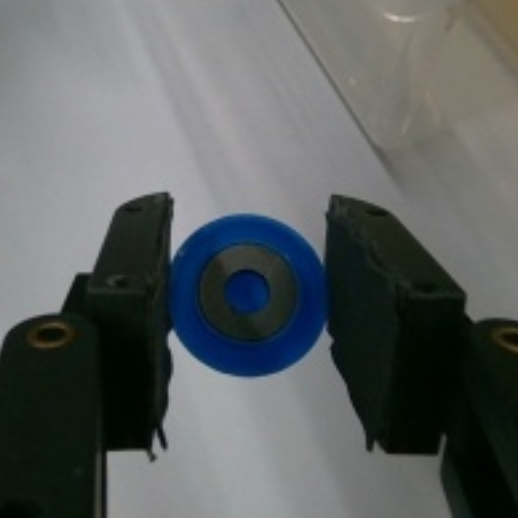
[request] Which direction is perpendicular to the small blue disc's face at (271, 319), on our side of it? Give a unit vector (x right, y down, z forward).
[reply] (0.06, 0.08, -1.00)
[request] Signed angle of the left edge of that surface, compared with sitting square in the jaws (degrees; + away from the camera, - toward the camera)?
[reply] 4
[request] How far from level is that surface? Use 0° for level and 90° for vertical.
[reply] 25 degrees
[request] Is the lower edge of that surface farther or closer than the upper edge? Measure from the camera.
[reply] farther
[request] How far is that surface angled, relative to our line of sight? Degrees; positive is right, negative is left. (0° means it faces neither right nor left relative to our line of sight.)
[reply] 4
